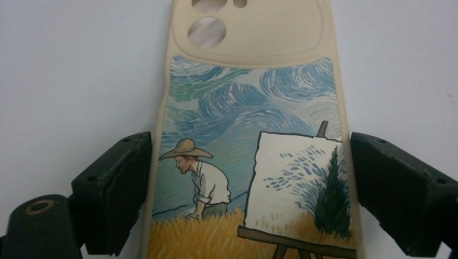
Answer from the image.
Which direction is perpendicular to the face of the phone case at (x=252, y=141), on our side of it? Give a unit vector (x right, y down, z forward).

x=-0.02, y=-0.34, z=-0.94

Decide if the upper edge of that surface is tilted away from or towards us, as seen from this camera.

away from us

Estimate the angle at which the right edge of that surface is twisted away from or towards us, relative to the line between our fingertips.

towards us by 1 degree

